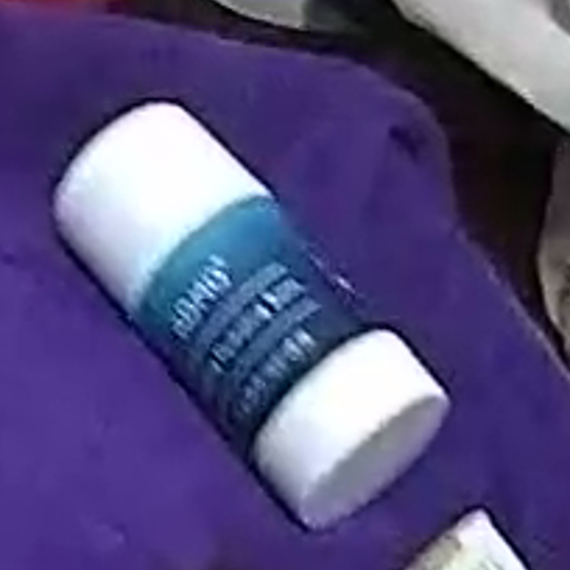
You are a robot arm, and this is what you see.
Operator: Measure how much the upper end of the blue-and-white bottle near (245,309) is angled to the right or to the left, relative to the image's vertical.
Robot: 37° left
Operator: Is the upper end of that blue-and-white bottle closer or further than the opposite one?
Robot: further
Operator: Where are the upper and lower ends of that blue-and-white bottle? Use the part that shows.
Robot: (101,131) and (380,494)
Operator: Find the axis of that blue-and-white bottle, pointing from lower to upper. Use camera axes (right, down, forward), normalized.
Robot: x=-0.60, y=-0.74, z=0.32
